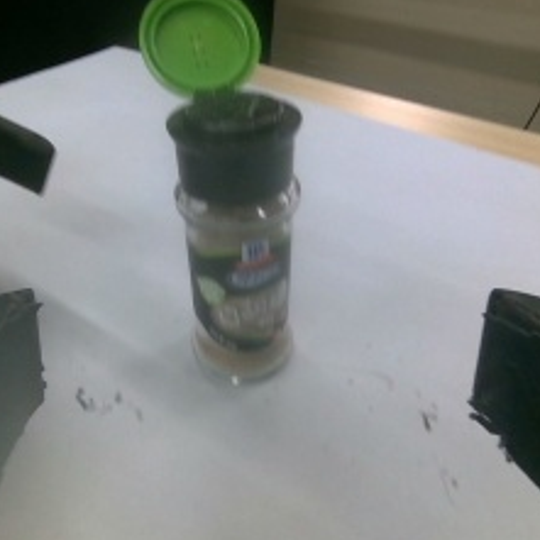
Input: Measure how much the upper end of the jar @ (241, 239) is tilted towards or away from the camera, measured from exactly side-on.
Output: Towards by 35 degrees.
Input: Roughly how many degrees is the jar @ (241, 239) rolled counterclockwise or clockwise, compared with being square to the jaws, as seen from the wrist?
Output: Counterclockwise by 4 degrees.
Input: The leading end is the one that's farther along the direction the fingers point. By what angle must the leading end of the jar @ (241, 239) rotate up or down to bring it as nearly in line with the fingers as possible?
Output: Turn it up by 71 degrees.
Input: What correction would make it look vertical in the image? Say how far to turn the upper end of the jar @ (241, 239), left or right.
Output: Turn it right by 2 degrees.
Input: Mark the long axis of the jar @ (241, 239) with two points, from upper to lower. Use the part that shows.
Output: (236, 91) and (246, 382)
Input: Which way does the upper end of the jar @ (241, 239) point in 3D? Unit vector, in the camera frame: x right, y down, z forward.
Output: (0.00, -0.81, -0.58)
